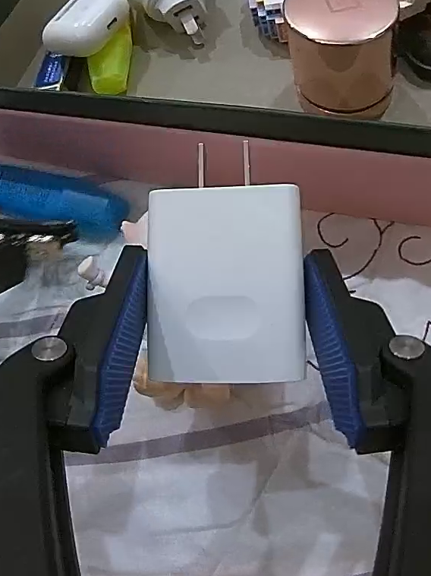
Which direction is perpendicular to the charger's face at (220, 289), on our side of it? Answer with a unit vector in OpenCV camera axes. [-0.12, -0.02, -0.99]
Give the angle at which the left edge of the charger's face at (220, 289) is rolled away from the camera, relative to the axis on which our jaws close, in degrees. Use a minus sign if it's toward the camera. 6
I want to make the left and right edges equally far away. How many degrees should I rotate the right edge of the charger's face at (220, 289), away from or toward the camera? turn it away from the camera by 6°
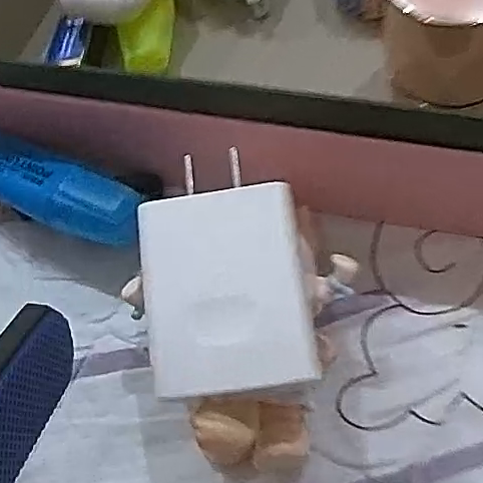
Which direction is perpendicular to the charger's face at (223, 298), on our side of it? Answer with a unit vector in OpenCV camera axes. [-0.20, -0.28, -0.94]
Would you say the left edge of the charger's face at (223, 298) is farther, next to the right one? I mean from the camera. yep
